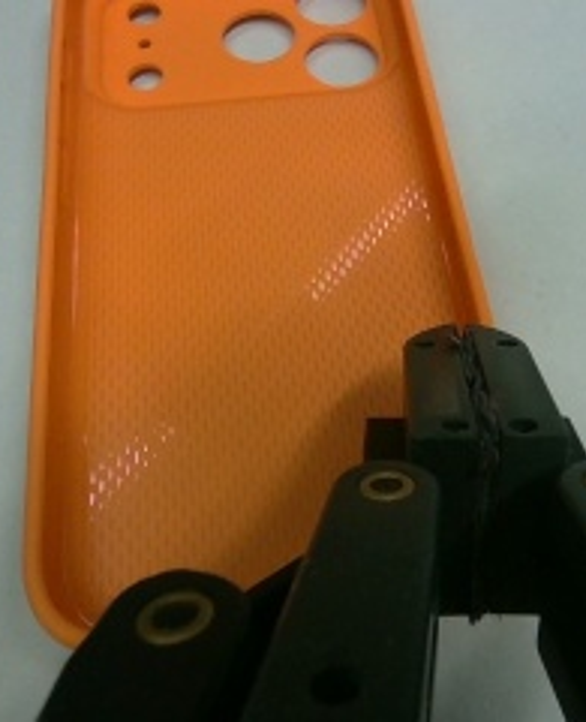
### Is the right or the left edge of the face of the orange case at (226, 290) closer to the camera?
The right edge.

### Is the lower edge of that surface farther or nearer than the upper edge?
Nearer.

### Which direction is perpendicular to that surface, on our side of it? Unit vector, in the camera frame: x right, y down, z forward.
[-0.09, -0.42, -0.90]

